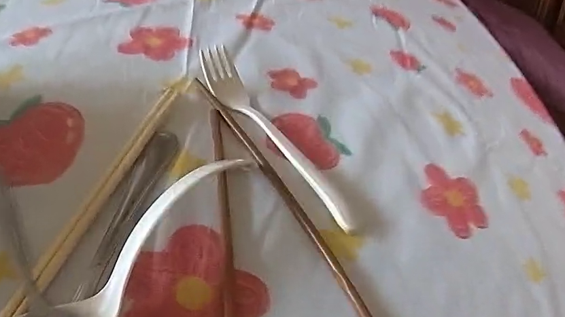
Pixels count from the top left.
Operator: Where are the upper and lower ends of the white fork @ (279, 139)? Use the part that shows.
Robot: (195, 57) and (355, 229)
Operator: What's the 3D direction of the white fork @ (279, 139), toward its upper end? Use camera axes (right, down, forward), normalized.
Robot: [-0.57, -0.64, 0.52]
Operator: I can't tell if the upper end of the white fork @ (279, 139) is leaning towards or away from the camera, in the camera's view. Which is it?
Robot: away from the camera
